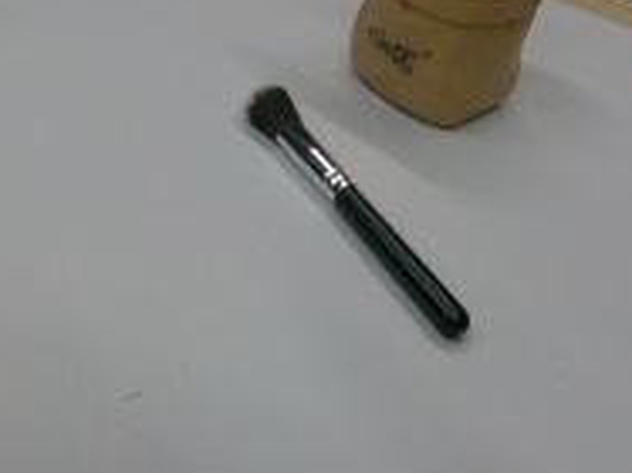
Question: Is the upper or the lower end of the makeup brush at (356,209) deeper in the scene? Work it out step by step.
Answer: Ends: lower (462,332); upper (256,94)
Axis, upper to lower (right, down, forward): x=0.51, y=0.65, z=-0.56
Result: the upper end

